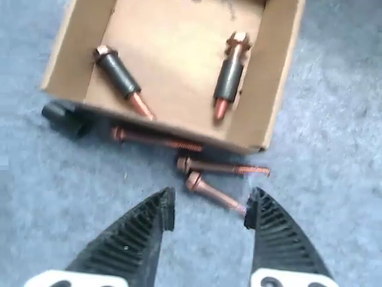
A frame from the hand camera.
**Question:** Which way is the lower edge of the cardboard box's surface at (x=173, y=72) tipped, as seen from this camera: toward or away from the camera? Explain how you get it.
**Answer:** Normal (right, down, forward): [-0.01, -0.13, -0.99]
Result: toward the camera

